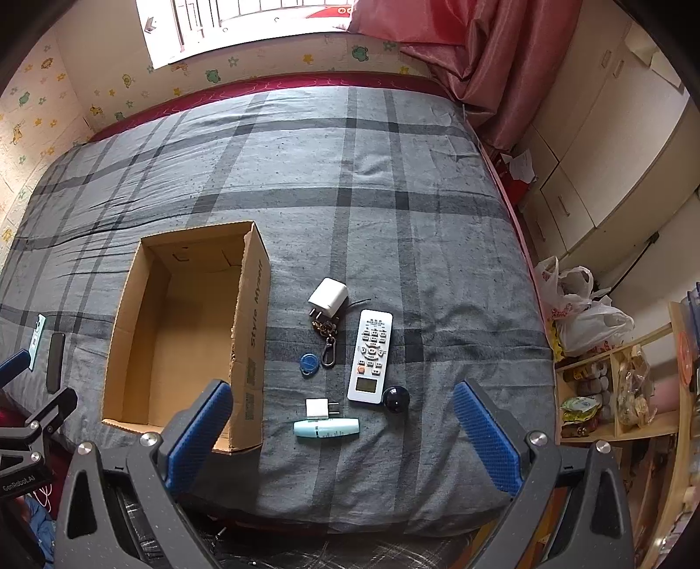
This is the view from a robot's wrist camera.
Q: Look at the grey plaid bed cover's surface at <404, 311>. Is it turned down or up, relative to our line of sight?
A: up
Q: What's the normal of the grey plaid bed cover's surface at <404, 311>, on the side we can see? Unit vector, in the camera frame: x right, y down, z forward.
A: (0.01, -0.46, -0.89)
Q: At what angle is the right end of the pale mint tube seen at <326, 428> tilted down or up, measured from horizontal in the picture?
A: 3° up
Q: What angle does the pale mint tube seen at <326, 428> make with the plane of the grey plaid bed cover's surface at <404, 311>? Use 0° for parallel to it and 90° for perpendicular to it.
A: 0°
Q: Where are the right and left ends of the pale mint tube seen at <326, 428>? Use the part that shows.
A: <359, 425> and <293, 429>
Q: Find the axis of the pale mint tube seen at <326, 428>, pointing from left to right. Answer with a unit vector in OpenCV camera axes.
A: (1.00, -0.07, 0.05)
